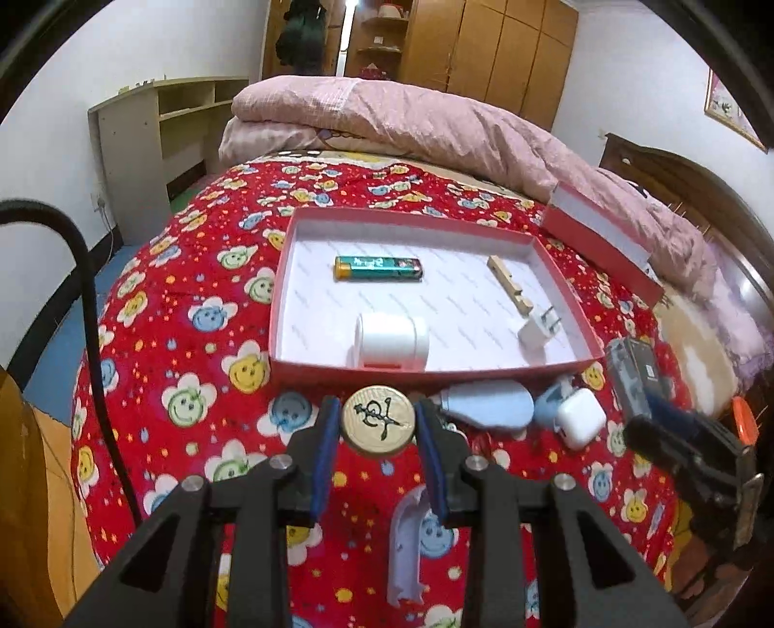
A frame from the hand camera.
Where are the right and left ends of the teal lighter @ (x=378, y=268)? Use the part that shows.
(x=423, y=270) and (x=333, y=268)
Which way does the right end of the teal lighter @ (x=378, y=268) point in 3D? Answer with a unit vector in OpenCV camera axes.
x=0.97, y=-0.02, z=0.26
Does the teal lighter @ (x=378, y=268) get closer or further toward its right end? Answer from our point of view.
further
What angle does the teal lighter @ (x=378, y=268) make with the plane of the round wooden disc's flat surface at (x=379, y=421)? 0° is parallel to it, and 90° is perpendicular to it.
13°
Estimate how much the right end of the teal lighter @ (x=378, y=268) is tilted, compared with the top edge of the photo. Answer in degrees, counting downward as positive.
1
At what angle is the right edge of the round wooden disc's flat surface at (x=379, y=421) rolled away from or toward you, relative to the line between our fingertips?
toward me by 4°
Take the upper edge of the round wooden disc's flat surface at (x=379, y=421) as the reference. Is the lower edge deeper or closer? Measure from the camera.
closer
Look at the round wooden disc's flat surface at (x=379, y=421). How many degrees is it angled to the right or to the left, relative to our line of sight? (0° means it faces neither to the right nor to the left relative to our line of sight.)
to the left by 2°
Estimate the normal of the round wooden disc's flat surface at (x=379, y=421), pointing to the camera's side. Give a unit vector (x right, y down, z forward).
x=-0.02, y=-0.60, z=-0.80
